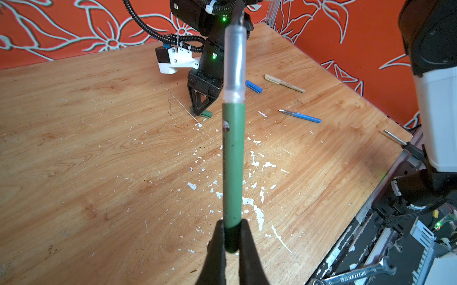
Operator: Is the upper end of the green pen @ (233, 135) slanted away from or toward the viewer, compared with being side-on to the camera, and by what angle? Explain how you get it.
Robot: Ends: upper (235, 15); lower (232, 252)
Axis, lower to upper (right, down, forward): x=0.01, y=-0.99, z=-0.15
Result: 9 degrees toward.
